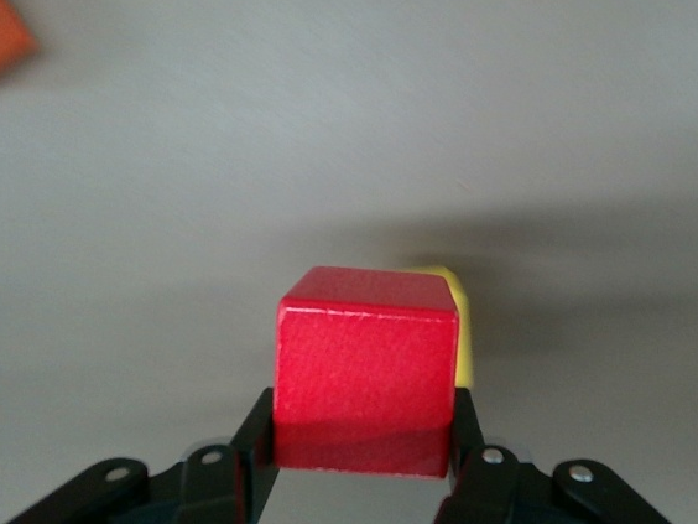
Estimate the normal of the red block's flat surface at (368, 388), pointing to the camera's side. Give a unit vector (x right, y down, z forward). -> x=-0.11, y=0.19, z=-0.98
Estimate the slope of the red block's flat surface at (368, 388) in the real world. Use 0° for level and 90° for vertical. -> 2 degrees
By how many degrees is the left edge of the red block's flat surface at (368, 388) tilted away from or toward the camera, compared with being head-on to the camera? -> Away by 4 degrees
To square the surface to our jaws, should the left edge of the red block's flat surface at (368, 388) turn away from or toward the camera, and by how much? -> Turn it toward the camera by 1 degree
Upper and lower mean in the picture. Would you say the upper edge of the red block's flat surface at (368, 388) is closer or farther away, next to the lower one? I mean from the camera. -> Closer
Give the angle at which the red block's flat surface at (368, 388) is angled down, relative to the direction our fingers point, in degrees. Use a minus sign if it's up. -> 3
